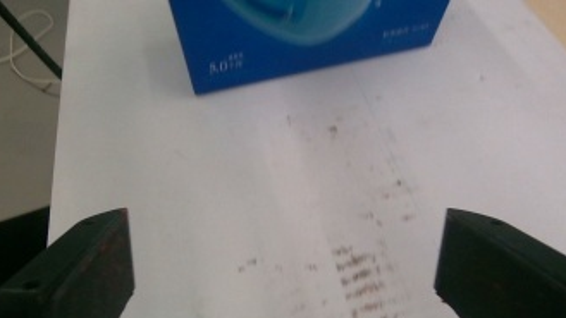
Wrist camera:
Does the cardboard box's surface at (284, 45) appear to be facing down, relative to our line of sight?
Yep
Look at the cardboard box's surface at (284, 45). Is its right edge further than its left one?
Yep
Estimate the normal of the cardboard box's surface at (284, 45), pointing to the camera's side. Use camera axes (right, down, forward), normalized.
[0.26, 0.79, -0.56]
